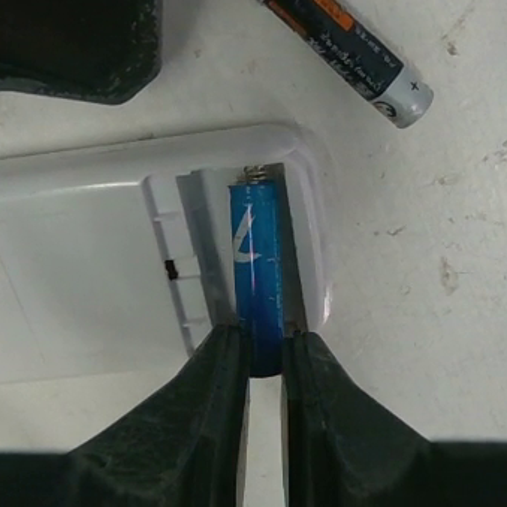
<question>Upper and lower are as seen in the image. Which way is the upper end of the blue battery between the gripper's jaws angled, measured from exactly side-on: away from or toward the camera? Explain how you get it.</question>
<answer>Ends: upper <251, 171>; lower <267, 376>
Axis, lower to upper (right, down, forward): (-0.08, -0.97, -0.22)
Result: Toward the camera</answer>
